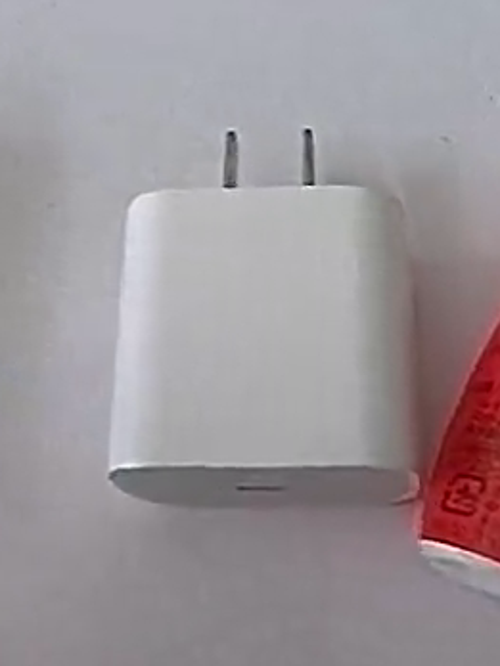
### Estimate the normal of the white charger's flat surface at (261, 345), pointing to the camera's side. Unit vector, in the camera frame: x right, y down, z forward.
[-0.09, -0.32, -0.94]

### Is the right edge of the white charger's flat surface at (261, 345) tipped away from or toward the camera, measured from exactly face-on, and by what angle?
5° toward

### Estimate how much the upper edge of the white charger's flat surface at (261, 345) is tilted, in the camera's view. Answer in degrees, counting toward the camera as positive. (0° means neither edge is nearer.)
-18

